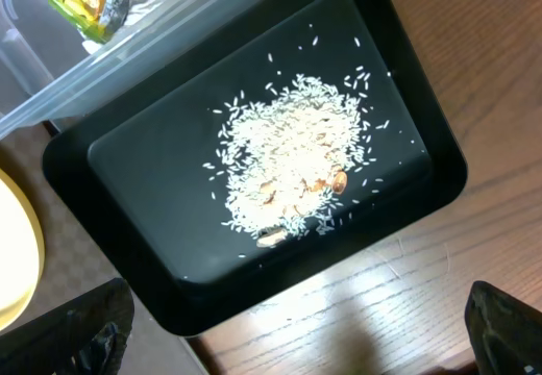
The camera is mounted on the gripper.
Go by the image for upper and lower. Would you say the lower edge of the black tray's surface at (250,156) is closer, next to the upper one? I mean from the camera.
no
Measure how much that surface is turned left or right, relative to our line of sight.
7° left
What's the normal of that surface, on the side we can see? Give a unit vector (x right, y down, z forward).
x=-0.07, y=0.25, z=-0.97
